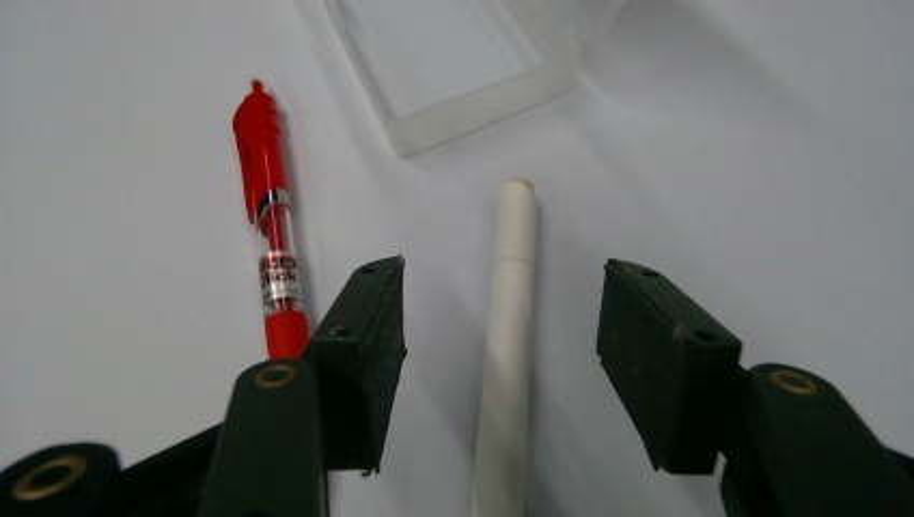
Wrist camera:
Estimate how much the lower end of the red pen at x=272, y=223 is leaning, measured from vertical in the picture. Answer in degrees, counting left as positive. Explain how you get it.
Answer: Ends: lower x=293, y=357; upper x=250, y=80
Result: -9
